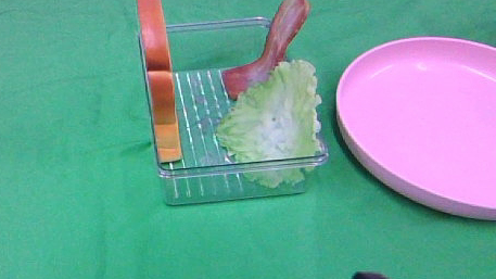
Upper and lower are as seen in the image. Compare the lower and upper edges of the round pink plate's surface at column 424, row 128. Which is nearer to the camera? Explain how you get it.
Normal (right, down, forward): x=0.16, y=-0.68, z=-0.72
Result: Lower
